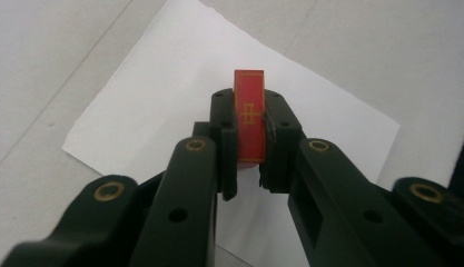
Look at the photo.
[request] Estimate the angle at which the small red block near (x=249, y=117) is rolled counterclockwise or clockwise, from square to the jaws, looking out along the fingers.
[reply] 3° counterclockwise
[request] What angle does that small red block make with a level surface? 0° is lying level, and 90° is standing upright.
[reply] 4°
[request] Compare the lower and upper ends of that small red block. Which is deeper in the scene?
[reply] Upper
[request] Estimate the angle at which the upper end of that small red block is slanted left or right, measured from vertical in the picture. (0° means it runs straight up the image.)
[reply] 4° left
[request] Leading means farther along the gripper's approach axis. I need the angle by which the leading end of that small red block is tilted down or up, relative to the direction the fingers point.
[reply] 65° up
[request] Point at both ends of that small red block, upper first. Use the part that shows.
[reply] (x=246, y=68) and (x=252, y=164)
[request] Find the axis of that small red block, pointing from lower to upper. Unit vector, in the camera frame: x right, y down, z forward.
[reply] [-0.05, -0.99, 0.13]
